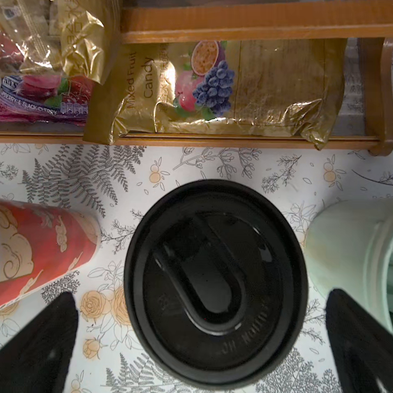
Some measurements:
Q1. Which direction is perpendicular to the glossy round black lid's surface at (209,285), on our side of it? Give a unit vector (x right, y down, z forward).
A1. [-0.07, -0.03, -1.00]

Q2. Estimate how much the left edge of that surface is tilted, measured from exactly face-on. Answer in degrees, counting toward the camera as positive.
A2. -1

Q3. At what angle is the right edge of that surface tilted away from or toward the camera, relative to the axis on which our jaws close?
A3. 3 degrees toward

